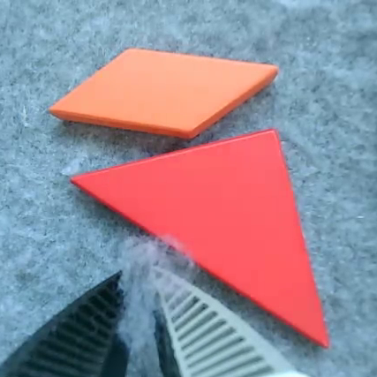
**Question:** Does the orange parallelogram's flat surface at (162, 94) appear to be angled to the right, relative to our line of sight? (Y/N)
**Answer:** N

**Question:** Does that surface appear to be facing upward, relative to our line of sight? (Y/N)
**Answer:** Y

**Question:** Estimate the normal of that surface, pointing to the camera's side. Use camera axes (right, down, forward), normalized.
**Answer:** [-0.08, -0.19, -0.98]

